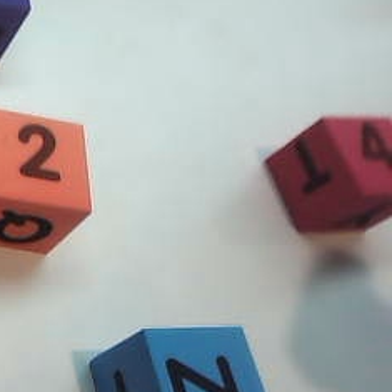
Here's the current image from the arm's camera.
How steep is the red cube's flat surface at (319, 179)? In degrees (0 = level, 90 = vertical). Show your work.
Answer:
Normal (right, down, forward): x=-0.77, y=0.02, z=-0.64
Up: x=0.54, y=-0.47, z=-0.70
Result: 88°
